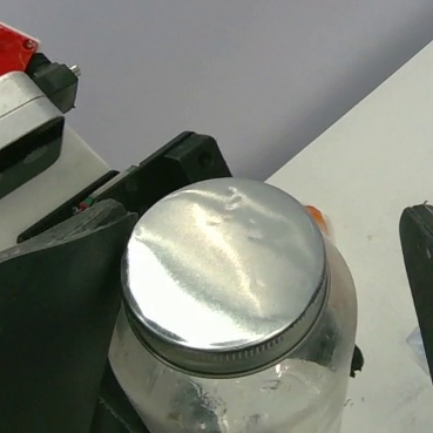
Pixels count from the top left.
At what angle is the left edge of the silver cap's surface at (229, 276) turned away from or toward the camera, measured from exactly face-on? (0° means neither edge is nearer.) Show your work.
Normal (right, down, forward): x=-0.16, y=-0.56, z=-0.81
Result: 9° away
